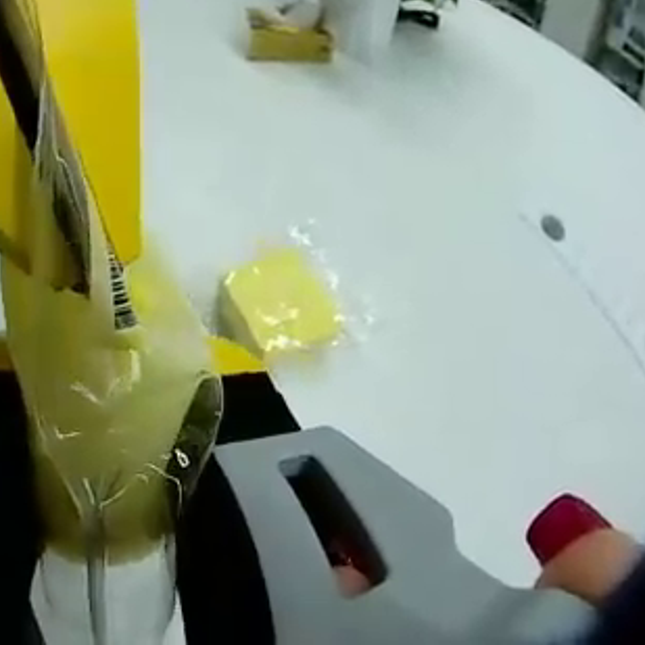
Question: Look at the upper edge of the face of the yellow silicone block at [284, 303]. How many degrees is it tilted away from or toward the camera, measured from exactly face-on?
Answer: 31 deg away from the camera

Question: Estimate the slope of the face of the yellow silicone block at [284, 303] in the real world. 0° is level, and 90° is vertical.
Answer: 2 deg

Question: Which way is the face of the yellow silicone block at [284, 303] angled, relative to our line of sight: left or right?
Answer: right

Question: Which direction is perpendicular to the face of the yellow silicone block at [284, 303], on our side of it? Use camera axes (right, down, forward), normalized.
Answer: (0.25, -0.47, -0.84)

